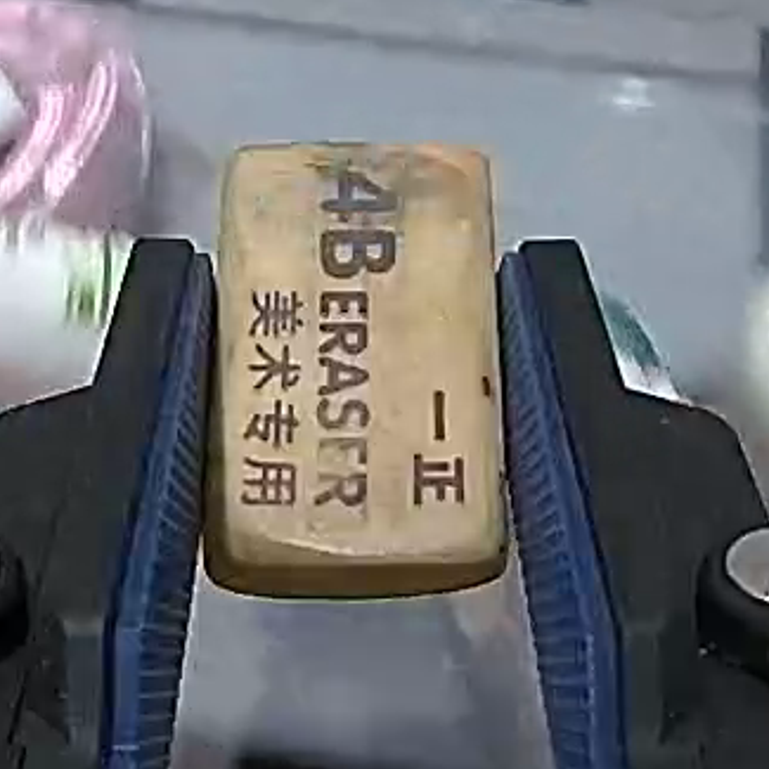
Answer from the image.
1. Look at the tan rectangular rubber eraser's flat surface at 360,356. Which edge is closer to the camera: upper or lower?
Lower
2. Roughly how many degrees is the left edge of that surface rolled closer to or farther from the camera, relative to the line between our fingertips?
Closer by 3 deg
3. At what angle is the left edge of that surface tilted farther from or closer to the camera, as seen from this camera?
Closer by 5 deg
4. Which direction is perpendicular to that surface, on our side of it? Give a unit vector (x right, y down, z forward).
(0.09, -0.48, -0.87)
